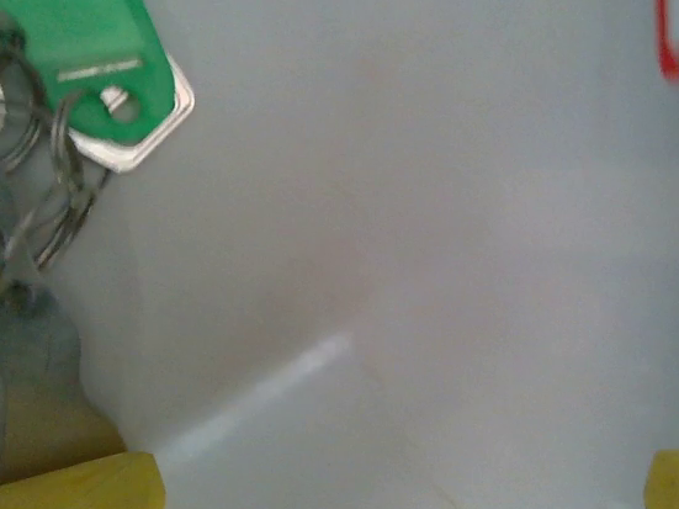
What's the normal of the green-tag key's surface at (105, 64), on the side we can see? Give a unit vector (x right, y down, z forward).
[0.49, 0.25, -0.84]
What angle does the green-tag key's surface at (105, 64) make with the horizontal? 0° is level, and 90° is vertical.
10 degrees
